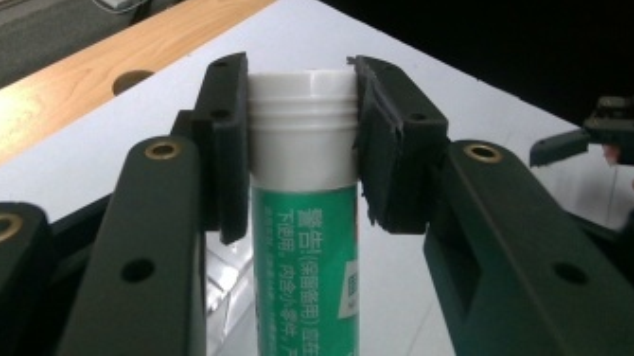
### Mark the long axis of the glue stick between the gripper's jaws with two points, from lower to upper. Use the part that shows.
(311, 355) and (299, 71)

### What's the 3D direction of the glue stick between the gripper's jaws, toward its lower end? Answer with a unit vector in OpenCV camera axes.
(0.03, 0.98, 0.19)

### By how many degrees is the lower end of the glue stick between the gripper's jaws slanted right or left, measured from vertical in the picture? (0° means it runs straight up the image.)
Right by 2°

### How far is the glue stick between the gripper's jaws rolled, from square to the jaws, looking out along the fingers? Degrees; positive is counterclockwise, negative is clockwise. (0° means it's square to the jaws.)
3

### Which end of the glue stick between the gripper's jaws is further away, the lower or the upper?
The lower end

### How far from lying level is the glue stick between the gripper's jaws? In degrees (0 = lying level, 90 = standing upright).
46°

